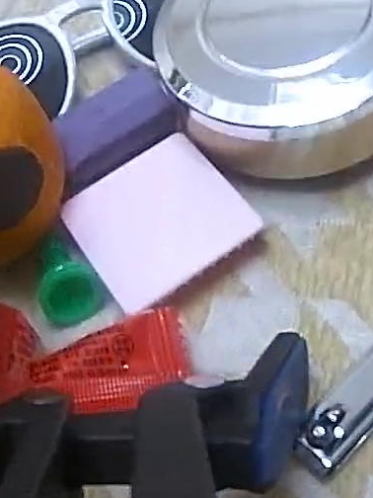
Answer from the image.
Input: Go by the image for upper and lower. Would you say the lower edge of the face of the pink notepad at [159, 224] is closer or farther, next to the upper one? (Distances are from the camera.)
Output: closer
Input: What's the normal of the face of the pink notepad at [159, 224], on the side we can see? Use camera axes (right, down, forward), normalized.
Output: [-0.19, -0.52, -0.83]
